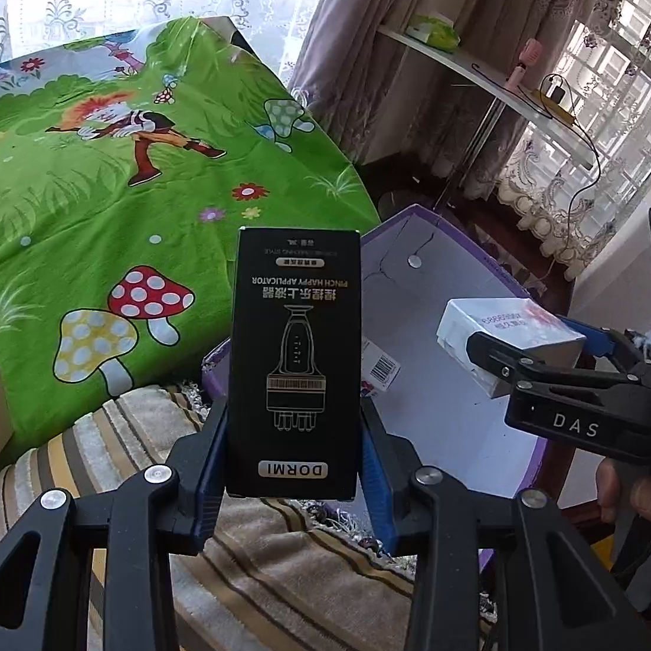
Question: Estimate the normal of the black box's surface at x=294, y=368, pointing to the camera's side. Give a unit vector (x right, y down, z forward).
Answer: x=0.10, y=-0.15, z=-0.98

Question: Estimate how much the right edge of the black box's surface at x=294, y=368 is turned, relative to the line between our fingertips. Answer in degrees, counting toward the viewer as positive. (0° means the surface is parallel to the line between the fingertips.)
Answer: 0

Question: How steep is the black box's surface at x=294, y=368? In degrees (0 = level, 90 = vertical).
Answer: 27°.

